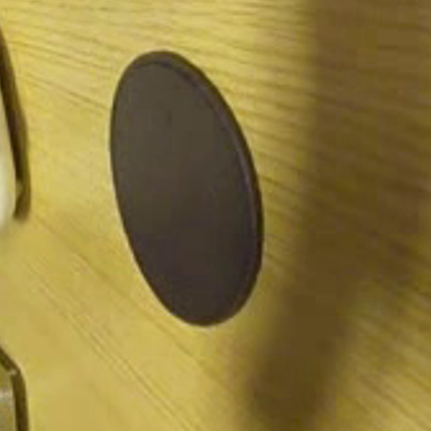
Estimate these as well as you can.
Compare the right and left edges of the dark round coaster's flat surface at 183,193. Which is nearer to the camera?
Right.
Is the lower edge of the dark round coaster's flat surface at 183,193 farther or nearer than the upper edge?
Farther.
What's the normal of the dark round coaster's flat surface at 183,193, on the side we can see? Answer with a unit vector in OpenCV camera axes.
(-0.79, 0.31, -0.53)
